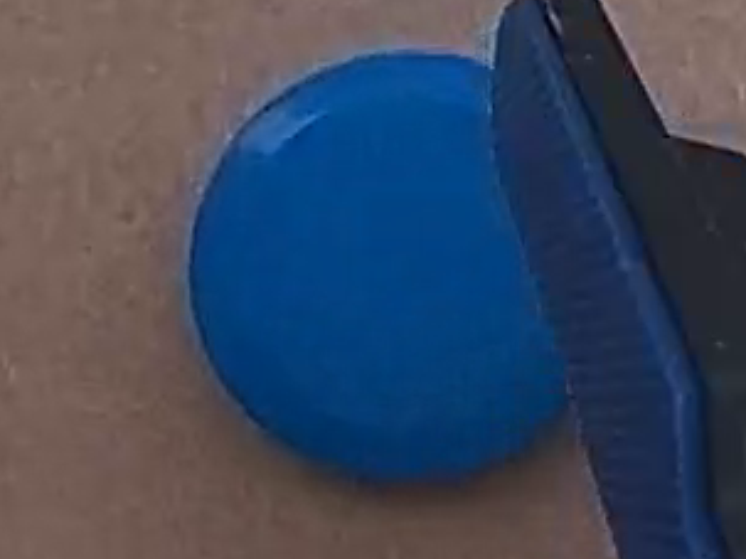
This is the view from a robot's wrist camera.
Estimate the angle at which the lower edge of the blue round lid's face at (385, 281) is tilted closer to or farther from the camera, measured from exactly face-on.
1° farther from the camera

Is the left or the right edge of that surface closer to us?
The right edge

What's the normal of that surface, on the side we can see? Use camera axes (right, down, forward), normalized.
[-0.16, 0.01, -0.99]

